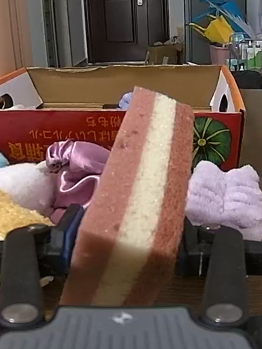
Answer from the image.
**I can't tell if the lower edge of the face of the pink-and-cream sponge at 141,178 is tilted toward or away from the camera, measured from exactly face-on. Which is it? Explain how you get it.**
Normal (right, down, forward): [0.24, -0.70, -0.67]
Result: Toward.

